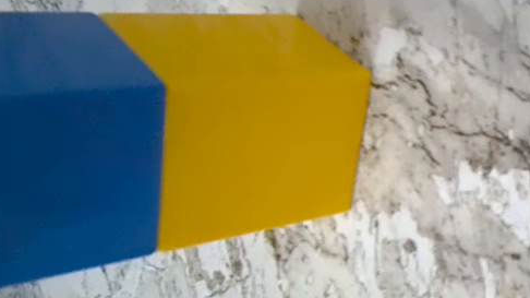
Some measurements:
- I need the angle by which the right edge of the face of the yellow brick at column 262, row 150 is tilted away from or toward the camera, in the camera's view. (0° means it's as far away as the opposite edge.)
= away by 27 deg
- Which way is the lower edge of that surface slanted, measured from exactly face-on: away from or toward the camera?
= away
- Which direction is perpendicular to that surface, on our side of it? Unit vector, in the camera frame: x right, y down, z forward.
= x=0.41, y=0.43, z=-0.81
